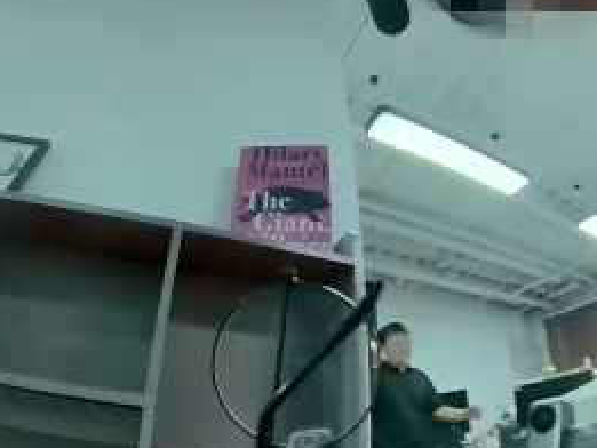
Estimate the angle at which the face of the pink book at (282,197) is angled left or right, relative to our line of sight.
left by 3°
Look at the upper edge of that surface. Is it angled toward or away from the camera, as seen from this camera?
away
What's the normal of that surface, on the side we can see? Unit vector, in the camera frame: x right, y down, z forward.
[0.00, -0.57, -0.83]
